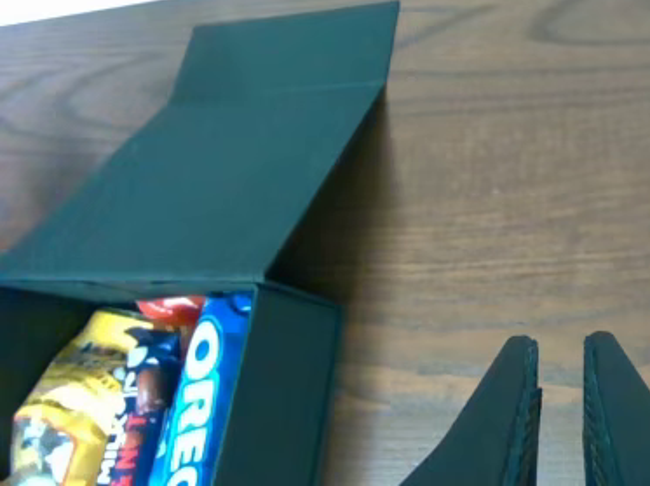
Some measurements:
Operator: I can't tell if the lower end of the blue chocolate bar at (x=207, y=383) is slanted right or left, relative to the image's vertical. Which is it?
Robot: left
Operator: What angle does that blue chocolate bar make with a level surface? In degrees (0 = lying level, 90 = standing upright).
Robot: 4 deg
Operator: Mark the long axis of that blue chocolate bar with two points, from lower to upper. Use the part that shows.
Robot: (x=179, y=485) and (x=232, y=292)
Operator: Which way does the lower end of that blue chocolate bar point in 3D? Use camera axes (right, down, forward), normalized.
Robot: [-0.16, 0.94, -0.31]
